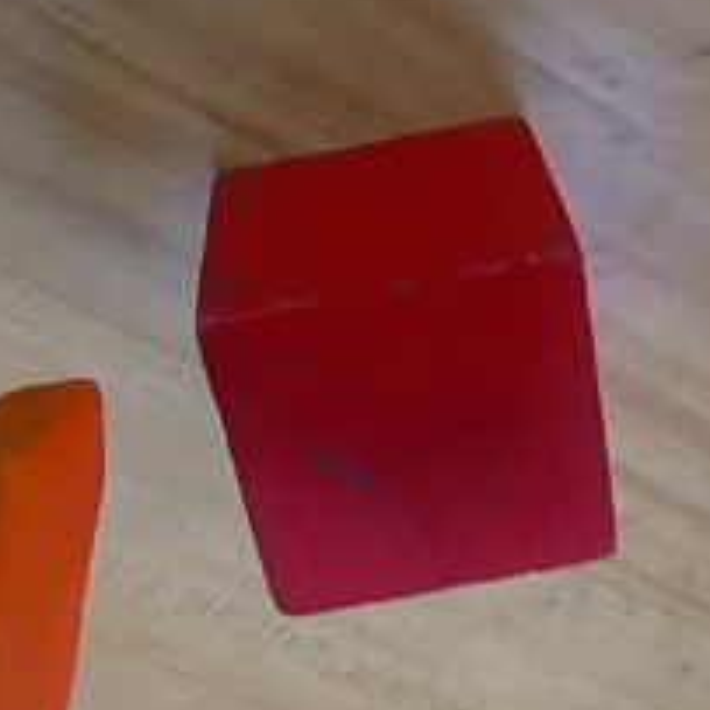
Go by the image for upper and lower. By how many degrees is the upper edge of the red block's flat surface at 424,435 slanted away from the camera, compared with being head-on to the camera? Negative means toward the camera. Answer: -32
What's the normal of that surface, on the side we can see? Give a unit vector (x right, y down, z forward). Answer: [0.02, 0.49, -0.87]
